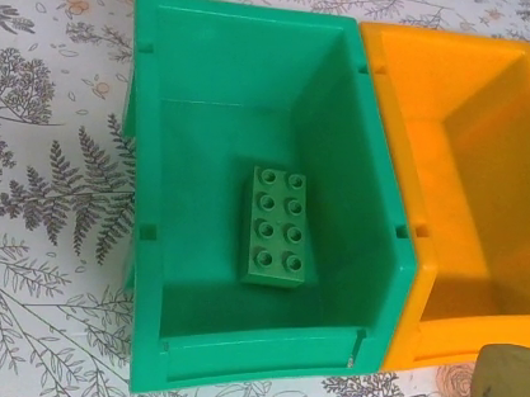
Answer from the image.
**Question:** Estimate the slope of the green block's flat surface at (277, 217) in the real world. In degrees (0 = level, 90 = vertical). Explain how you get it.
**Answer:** Normal (right, down, forward): x=0.28, y=-0.40, z=-0.87
Up: x=0.33, y=-0.39, z=-0.86
Result: 3°

